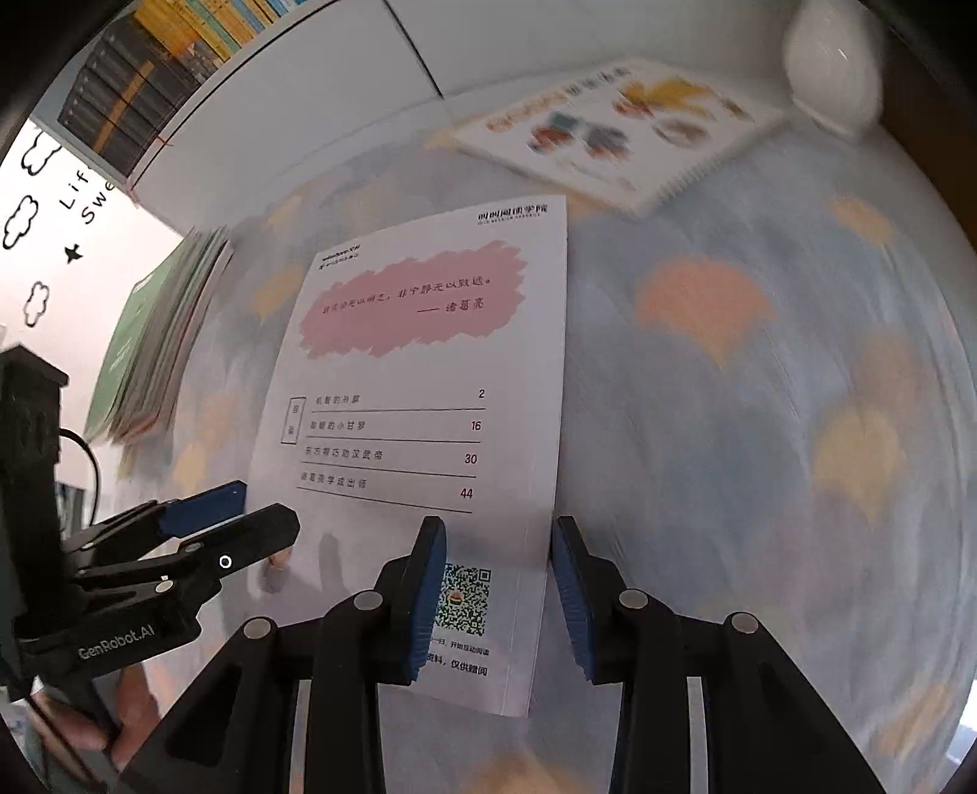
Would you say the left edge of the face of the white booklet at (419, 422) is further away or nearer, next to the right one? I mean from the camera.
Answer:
Further away
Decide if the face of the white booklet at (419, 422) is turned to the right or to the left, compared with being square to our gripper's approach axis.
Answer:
To the left
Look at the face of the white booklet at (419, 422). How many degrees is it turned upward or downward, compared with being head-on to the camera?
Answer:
Upward by 20°
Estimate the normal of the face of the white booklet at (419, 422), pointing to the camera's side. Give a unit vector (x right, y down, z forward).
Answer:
[-0.32, -0.37, -0.87]
